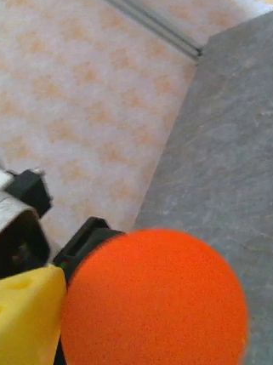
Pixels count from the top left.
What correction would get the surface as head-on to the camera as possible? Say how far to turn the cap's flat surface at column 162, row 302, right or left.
turn it right by 1 degree
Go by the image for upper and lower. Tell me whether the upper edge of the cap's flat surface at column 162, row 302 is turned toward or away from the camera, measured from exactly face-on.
away
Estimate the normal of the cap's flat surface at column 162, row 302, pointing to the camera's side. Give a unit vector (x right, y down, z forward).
(-0.08, -0.53, -0.84)
